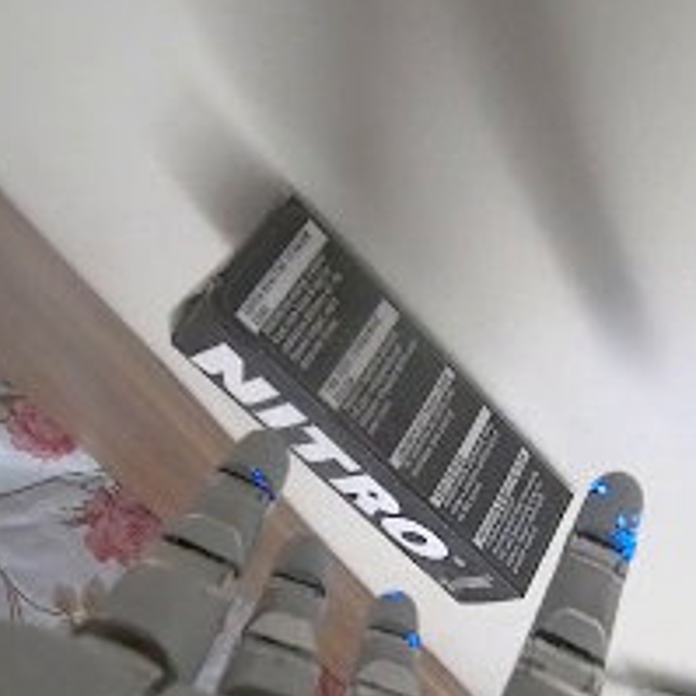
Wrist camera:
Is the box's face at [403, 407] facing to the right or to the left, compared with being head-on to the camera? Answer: Right.
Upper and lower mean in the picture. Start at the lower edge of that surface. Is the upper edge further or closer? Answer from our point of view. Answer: Further.
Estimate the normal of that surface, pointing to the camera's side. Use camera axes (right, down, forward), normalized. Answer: x=0.43, y=-0.28, z=-0.86
